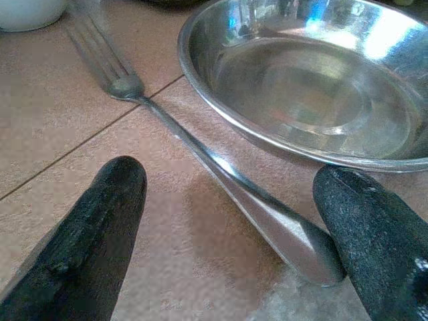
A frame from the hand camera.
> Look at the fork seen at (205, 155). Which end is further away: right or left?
The left end
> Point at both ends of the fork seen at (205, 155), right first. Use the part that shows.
(341, 280) and (61, 24)
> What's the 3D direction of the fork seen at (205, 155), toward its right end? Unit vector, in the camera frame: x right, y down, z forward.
x=0.64, y=0.58, z=-0.50
